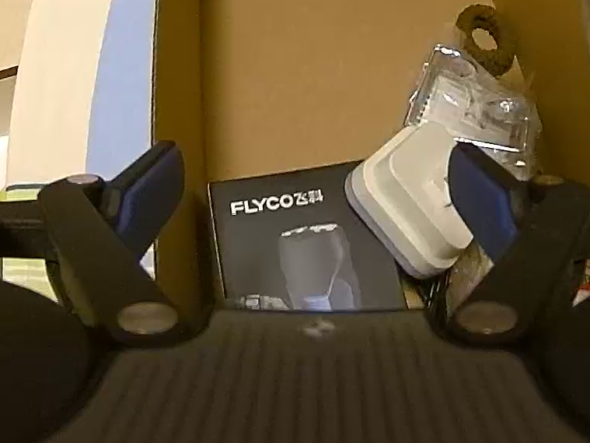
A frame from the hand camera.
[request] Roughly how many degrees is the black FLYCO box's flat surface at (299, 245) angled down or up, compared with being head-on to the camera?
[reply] 17° up
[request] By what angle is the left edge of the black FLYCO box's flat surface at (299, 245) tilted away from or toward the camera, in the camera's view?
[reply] 1° toward the camera
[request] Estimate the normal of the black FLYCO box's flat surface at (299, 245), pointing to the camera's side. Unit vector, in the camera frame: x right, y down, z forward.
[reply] [0.00, -0.33, -0.94]
